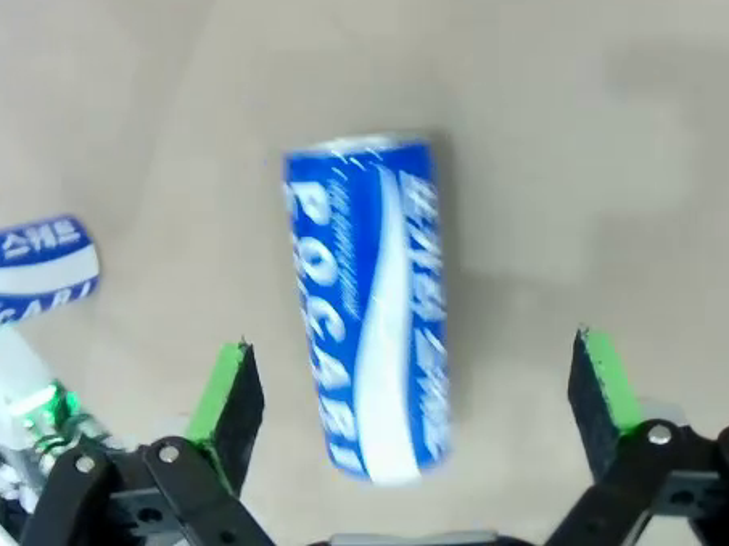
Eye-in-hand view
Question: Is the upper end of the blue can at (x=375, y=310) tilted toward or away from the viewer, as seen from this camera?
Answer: Toward.

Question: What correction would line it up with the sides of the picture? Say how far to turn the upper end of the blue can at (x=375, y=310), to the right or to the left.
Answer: Turn it 6 degrees right.

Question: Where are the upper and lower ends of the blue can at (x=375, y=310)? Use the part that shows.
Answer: (x=359, y=138) and (x=393, y=483)

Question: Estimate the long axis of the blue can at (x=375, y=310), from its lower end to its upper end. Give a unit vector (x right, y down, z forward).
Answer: (-0.09, -0.95, -0.29)

